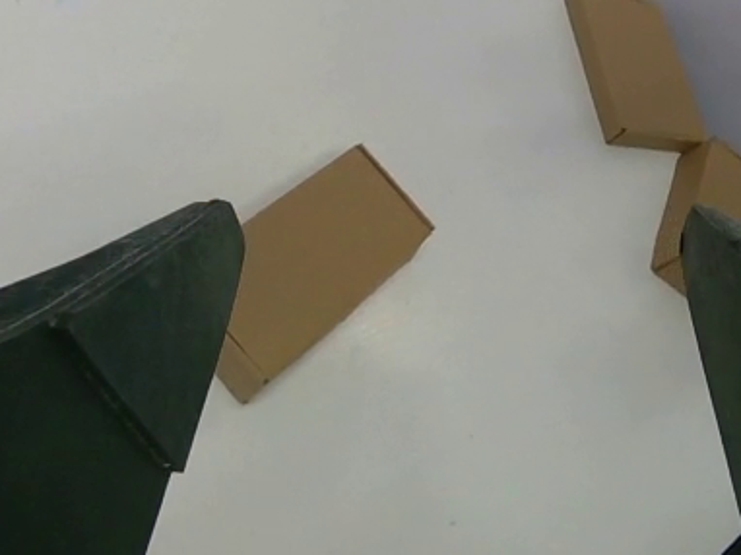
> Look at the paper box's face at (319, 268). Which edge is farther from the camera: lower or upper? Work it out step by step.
Normal (right, down, forward): x=0.39, y=-0.32, z=-0.86
Result: Upper
